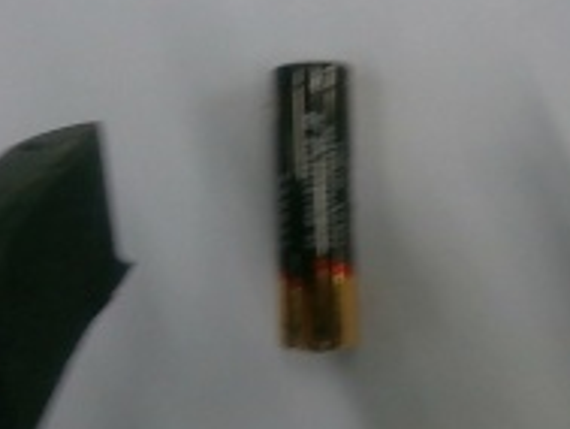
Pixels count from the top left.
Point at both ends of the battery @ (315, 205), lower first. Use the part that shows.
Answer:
(321, 351) and (309, 62)
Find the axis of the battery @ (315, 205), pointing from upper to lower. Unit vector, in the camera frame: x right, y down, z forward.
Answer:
x=0.05, y=0.99, z=0.09
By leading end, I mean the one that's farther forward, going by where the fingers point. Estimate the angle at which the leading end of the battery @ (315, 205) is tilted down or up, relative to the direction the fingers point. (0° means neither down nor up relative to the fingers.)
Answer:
74 degrees up
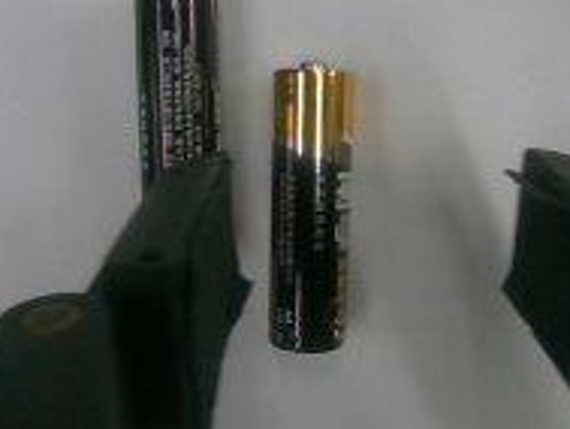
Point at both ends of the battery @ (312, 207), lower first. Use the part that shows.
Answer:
(305, 352) and (319, 62)
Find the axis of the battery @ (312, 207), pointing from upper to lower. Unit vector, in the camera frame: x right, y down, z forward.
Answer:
x=-0.05, y=0.99, z=0.14
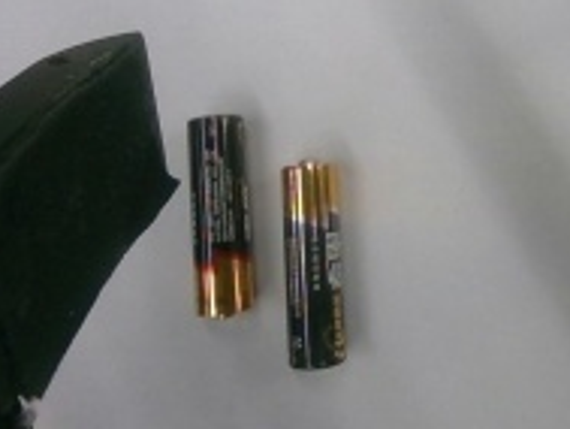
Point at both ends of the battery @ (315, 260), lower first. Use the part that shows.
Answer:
(319, 367) and (312, 161)
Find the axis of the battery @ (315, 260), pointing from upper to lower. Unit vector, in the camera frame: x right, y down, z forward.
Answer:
x=0.05, y=1.00, z=0.03
